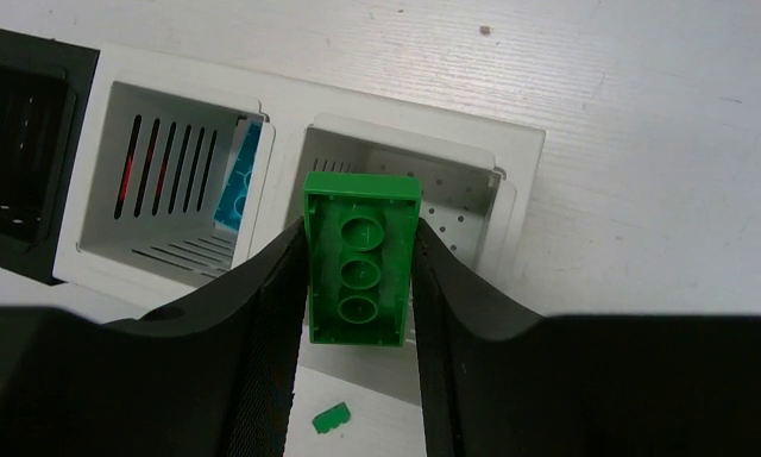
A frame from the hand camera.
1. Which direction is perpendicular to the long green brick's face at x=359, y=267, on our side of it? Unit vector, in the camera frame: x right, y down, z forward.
(0.00, 0.58, -0.81)
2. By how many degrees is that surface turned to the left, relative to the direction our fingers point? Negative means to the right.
0
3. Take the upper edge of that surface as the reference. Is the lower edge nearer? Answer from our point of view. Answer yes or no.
no
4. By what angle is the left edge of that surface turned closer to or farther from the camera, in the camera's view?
3° farther from the camera
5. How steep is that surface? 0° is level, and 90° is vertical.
32°
